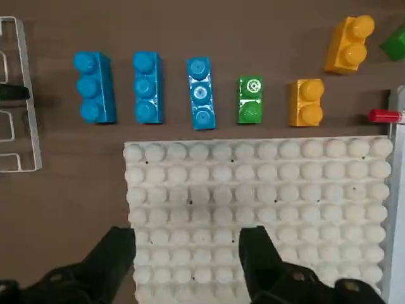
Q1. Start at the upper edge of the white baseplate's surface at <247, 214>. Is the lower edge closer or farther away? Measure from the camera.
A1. Farther away

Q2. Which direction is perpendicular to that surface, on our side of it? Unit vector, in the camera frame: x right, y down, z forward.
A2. x=-0.04, y=0.15, z=-0.99

